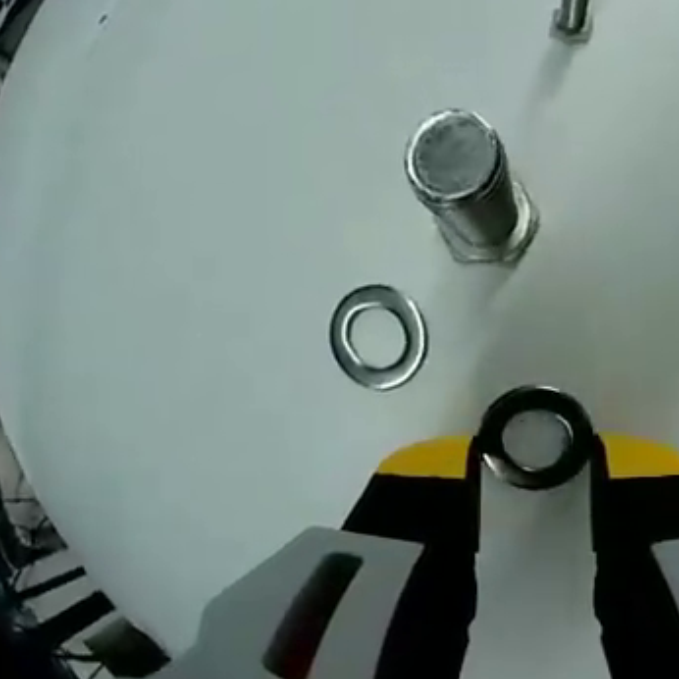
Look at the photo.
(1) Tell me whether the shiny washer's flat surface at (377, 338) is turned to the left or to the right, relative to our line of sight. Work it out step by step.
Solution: Normal (right, down, forward): [-0.45, 0.10, -0.89]
Result: To the left
